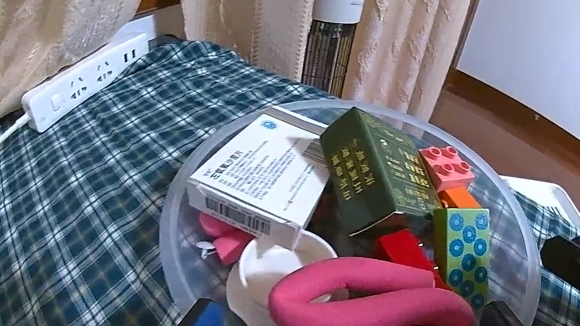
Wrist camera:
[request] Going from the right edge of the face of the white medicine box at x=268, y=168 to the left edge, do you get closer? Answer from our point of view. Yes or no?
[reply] Yes
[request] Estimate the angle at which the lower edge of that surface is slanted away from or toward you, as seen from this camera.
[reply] 54° toward me
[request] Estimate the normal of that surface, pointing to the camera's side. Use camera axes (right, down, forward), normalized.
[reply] [0.18, -0.81, -0.56]
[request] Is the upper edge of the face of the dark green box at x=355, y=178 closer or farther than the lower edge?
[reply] Farther
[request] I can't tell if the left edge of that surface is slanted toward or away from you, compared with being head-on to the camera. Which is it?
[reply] Away from me
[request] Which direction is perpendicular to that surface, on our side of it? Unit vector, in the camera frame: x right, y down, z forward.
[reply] [-0.67, -0.27, -0.69]
